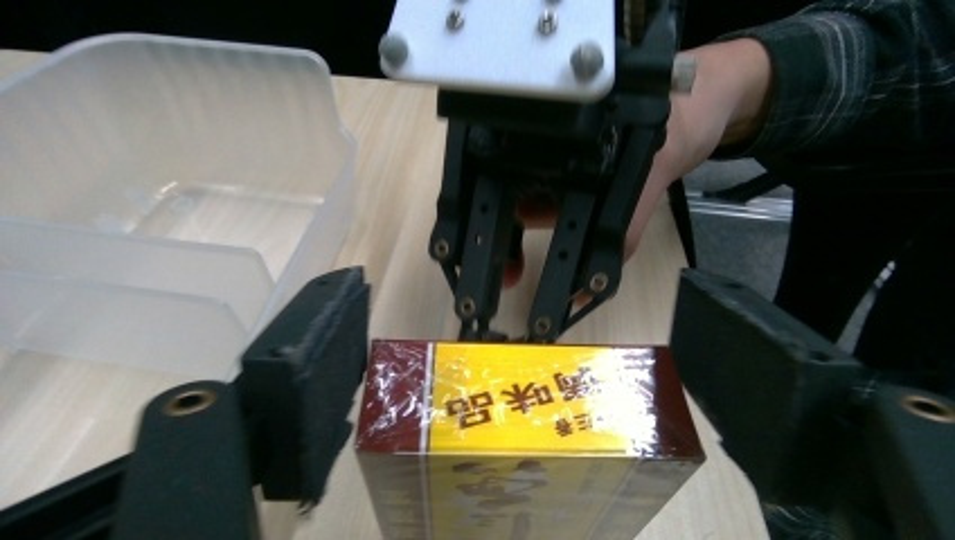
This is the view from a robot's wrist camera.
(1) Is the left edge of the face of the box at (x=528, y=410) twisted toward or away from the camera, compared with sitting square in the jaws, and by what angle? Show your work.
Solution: Normal (right, down, forward): [0.03, -0.63, -0.78]
Line between the fingertips: [1.00, 0.00, 0.00]
Result: Toward the camera by 2 deg.
